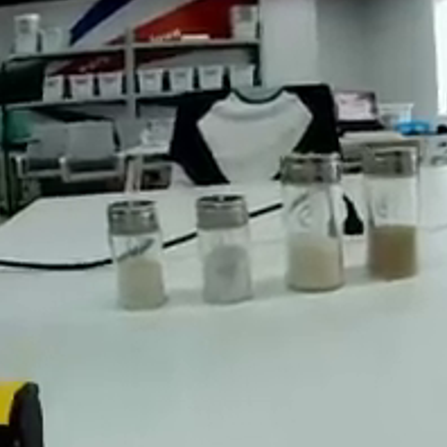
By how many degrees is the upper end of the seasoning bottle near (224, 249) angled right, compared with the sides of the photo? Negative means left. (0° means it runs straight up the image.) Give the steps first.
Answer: Ends: upper (220, 196); lower (229, 303)
Result: -5
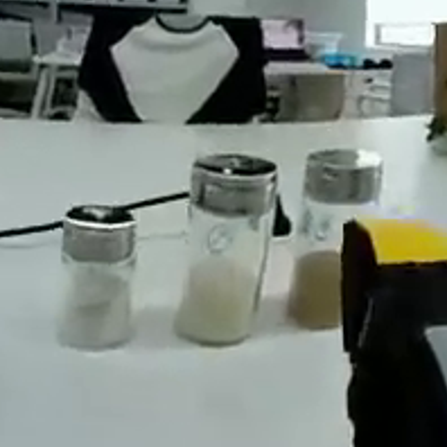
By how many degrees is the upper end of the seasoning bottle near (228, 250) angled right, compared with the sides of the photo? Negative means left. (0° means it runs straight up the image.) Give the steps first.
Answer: Ends: upper (237, 154); lower (215, 345)
Result: 6
